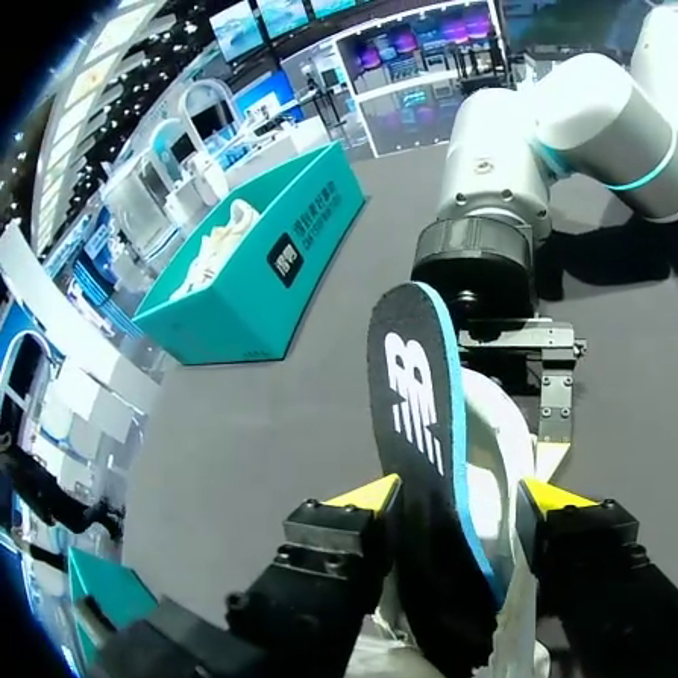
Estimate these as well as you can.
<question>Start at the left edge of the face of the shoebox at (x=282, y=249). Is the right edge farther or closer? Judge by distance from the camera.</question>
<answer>Farther</answer>
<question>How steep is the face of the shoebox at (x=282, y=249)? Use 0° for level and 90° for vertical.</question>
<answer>90°</answer>
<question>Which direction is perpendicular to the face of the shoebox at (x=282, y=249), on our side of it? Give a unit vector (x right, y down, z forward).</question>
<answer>[0.81, -0.05, -0.58]</answer>
